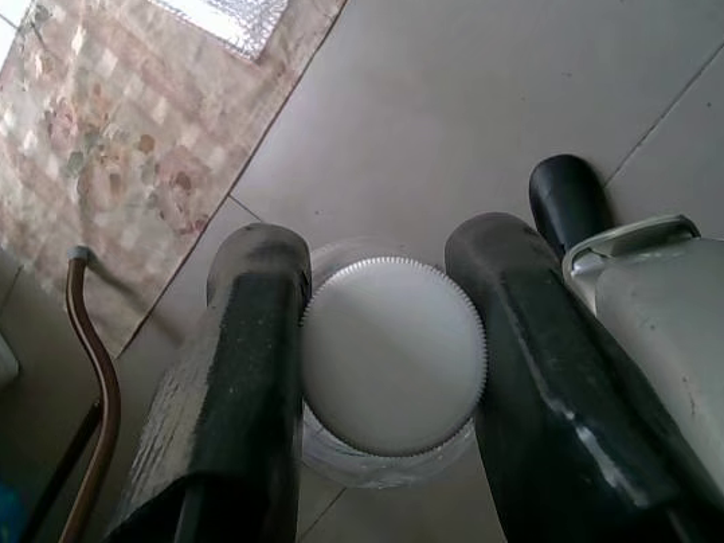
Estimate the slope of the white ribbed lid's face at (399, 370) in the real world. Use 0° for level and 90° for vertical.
25 degrees
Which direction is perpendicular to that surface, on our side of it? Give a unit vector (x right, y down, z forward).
[-0.04, -0.13, -0.99]
